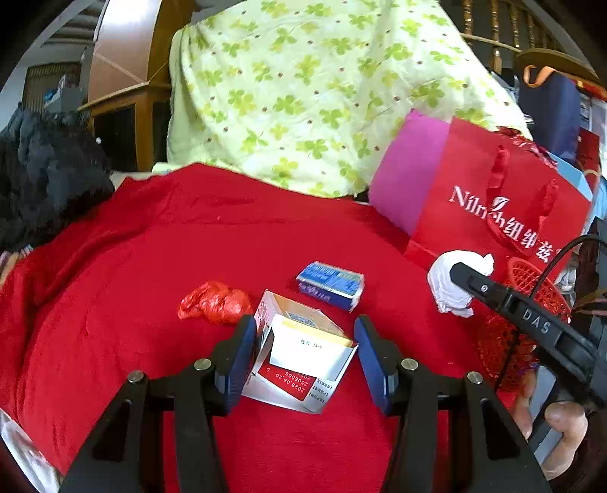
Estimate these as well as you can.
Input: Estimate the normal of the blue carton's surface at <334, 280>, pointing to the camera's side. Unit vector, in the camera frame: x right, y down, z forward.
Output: (-0.04, -0.88, -0.47)
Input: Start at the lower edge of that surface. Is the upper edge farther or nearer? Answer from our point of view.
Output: farther
